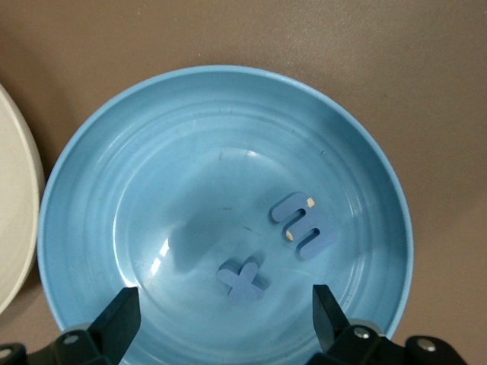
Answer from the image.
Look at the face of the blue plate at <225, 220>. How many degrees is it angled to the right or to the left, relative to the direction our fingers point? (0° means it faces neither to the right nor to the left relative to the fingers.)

Left by 4 degrees

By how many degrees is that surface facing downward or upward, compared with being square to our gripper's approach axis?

Down by 1 degree

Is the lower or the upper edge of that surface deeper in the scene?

Lower

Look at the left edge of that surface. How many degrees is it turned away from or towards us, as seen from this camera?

Away by 7 degrees

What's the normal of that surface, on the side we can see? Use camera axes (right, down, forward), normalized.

[-0.06, 0.13, -0.99]

